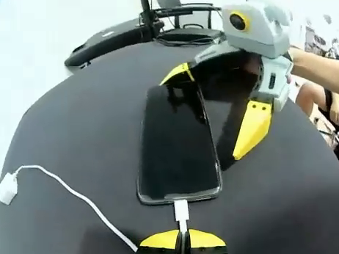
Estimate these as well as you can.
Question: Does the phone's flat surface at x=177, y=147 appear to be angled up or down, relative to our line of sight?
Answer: up

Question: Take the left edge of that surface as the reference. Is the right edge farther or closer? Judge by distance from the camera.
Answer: closer

